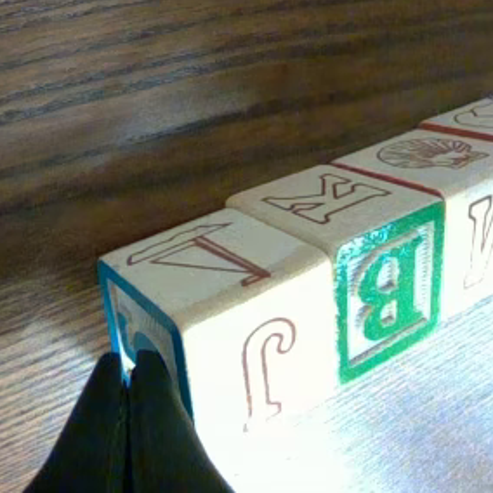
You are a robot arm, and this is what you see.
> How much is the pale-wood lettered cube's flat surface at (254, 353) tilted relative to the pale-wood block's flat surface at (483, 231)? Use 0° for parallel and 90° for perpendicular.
1 deg
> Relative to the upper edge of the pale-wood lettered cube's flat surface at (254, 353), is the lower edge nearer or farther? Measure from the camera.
Farther
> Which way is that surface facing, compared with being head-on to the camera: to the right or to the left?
Right
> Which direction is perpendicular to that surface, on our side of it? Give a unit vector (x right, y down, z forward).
x=0.62, y=0.31, z=-0.72
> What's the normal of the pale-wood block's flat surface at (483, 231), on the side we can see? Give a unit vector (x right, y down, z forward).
x=0.62, y=0.32, z=-0.72
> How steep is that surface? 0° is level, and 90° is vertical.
0 deg
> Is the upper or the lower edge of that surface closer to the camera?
Upper
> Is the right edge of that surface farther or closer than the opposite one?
Farther
